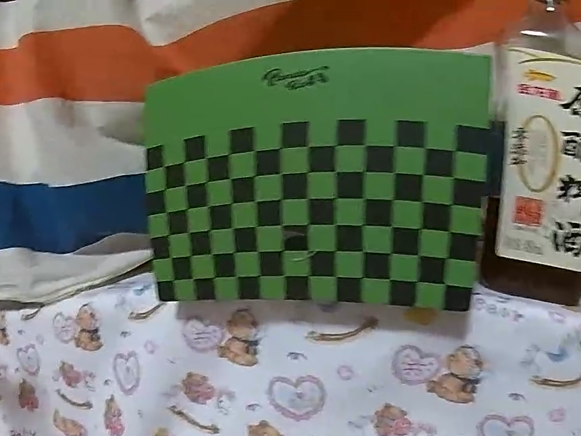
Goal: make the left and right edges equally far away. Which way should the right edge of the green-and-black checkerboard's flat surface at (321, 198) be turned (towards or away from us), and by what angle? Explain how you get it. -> Normal (right, down, forward): (-0.30, 0.09, -0.95)
Result: turn it 14 deg away from us
